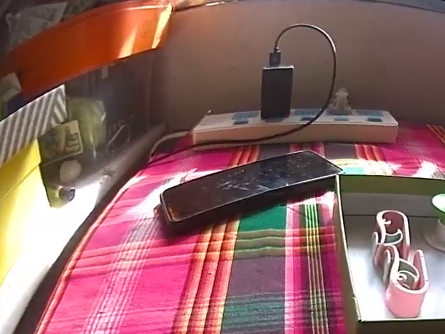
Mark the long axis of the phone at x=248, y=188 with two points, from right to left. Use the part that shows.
x=340, y=167 and x=159, y=217
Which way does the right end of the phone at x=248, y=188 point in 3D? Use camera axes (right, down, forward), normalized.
x=0.96, y=-0.20, z=0.21
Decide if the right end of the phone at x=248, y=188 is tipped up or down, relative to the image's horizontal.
Up
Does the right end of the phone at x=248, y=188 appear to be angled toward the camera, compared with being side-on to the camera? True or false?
False
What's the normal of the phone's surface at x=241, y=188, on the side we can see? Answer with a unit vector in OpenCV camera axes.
x=-0.13, y=-0.93, z=-0.36
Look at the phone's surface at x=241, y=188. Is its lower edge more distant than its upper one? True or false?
False
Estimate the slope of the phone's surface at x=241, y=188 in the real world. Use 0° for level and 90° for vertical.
1°
